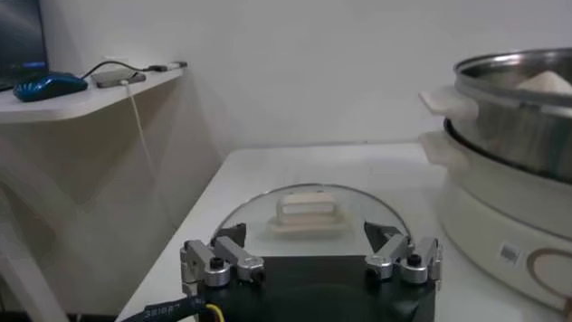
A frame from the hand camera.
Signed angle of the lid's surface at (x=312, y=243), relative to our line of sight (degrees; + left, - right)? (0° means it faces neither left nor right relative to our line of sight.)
4
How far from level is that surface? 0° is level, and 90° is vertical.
1 degree
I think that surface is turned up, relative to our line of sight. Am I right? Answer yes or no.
yes
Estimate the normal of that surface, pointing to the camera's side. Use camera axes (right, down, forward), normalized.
(-0.09, -0.89, -0.44)
